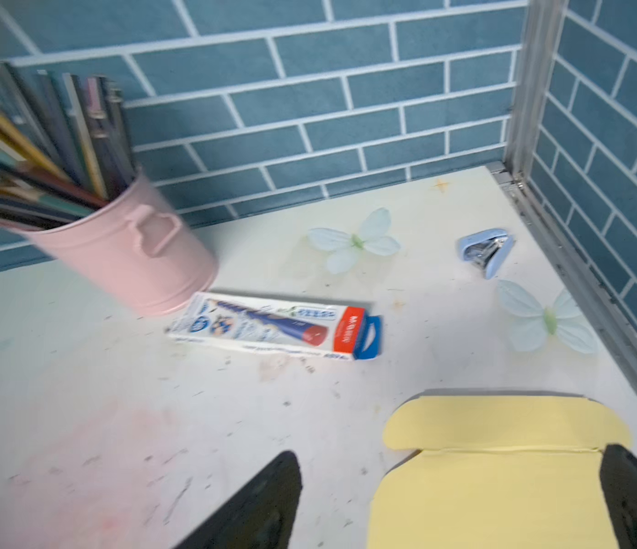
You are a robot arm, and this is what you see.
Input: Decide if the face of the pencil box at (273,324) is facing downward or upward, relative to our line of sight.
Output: Upward
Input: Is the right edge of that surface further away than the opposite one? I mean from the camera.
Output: No
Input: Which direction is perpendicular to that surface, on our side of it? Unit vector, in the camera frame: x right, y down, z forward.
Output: [-0.30, -0.64, -0.71]
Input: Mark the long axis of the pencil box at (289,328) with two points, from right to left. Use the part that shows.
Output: (381,338) and (169,315)
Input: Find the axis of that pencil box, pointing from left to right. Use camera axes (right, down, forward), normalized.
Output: [0.89, 0.08, -0.44]
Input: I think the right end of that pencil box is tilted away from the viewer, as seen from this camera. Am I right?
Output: No
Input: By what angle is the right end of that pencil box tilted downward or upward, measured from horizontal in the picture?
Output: Downward by 6°
